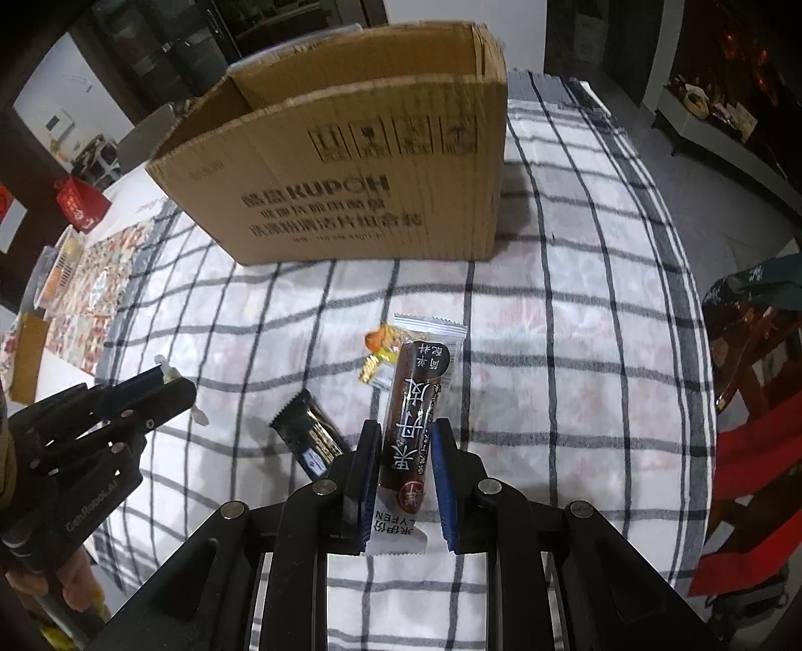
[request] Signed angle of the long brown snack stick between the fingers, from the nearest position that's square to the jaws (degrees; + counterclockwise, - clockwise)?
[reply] -11
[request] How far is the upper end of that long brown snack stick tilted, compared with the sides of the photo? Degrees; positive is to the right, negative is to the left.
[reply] 10
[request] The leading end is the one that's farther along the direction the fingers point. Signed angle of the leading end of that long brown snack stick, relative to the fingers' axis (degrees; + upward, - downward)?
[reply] 60
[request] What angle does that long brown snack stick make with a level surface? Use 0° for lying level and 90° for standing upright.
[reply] 2°
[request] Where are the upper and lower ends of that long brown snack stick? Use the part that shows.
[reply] (x=429, y=316) and (x=388, y=558)
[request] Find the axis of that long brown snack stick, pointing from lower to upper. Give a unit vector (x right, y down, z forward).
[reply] (0.17, -0.93, 0.32)
